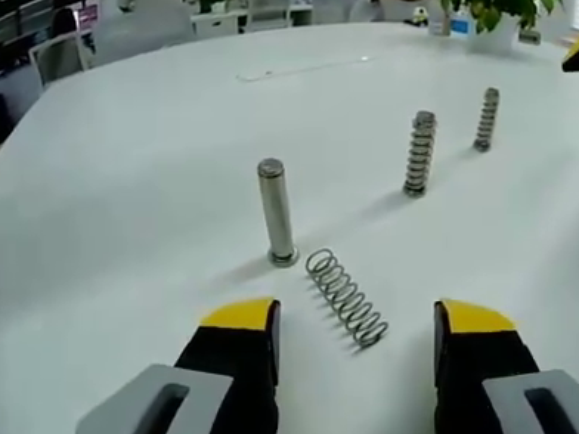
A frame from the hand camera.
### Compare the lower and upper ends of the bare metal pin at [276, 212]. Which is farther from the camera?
the lower end

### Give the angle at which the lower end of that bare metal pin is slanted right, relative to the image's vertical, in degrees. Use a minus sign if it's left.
7

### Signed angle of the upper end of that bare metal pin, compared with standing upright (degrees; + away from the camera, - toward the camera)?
-1

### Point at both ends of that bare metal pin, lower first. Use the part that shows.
[284, 265] and [271, 158]

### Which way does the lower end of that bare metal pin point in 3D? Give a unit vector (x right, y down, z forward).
x=0.07, y=0.75, z=0.66

